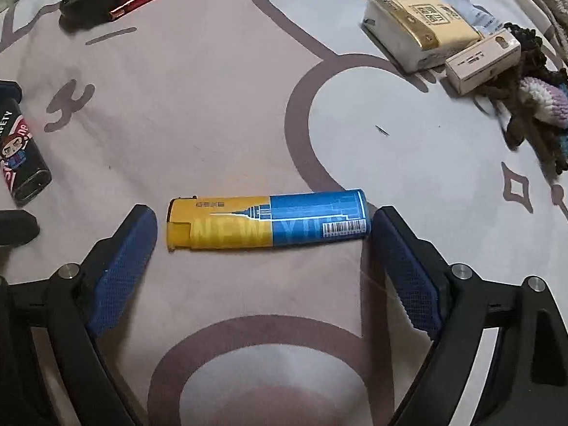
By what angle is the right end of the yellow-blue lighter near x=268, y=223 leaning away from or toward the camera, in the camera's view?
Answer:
4 degrees away
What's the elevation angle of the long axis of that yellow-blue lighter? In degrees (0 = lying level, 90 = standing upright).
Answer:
2 degrees
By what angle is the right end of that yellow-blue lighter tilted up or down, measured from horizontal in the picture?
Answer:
2 degrees up
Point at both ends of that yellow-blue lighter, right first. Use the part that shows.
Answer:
x=370, y=216 and x=165, y=222
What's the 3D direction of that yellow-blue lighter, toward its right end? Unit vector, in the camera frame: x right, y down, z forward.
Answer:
(0.99, -0.04, 0.12)
